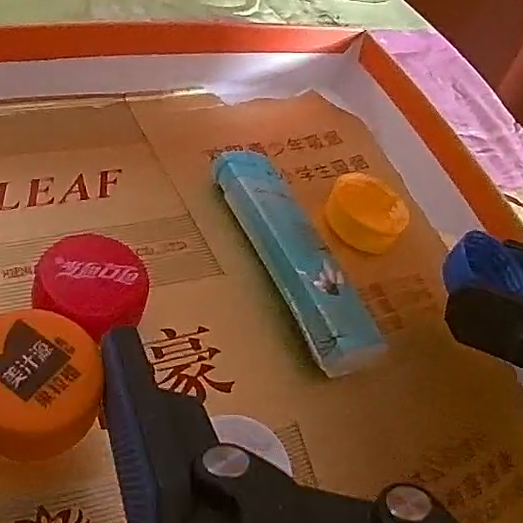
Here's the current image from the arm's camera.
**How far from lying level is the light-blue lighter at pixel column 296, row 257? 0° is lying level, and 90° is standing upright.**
4 degrees.

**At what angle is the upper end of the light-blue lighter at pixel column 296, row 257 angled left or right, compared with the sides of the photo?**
Left by 31 degrees.

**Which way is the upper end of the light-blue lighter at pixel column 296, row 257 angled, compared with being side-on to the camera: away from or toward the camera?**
Away.

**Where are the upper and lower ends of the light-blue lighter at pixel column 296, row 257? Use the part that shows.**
column 227, row 147 and column 360, row 368

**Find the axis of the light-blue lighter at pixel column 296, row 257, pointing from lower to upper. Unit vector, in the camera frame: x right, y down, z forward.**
(-0.44, -0.75, 0.49)

